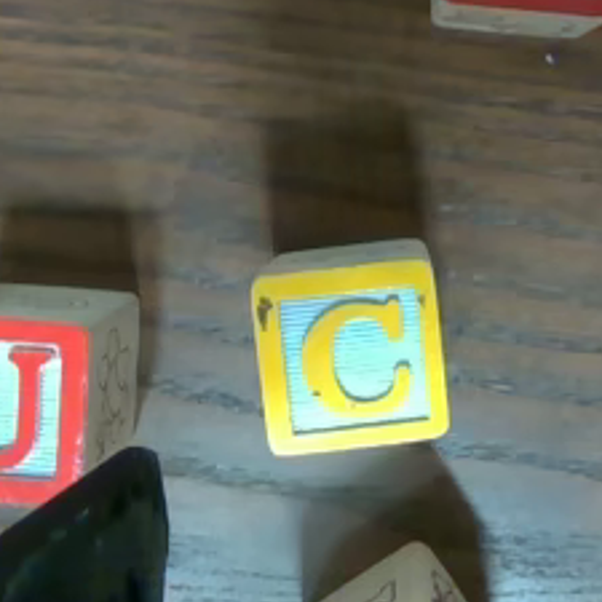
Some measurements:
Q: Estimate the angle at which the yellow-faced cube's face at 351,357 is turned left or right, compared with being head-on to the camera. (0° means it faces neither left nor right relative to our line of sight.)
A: 3° left
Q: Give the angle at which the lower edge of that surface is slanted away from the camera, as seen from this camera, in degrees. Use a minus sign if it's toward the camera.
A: 15
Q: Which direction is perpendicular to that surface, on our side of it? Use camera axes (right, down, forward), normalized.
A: x=-0.11, y=0.19, z=-0.98
